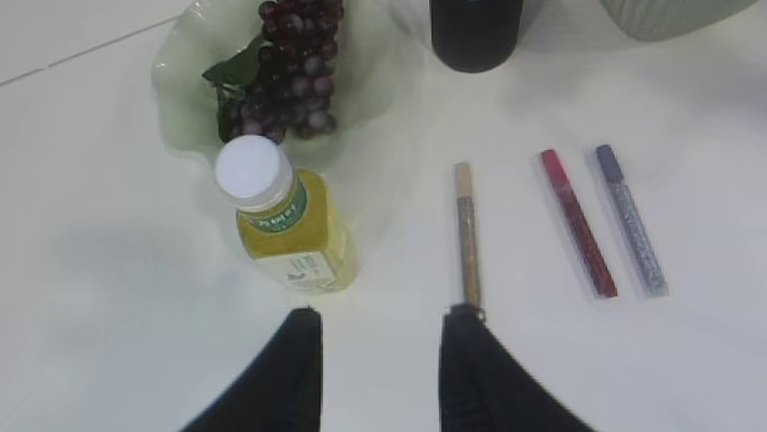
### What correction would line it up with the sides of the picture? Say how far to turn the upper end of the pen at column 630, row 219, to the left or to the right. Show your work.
Ends: upper column 602, row 145; lower column 658, row 295
Result: turn it 20 degrees right

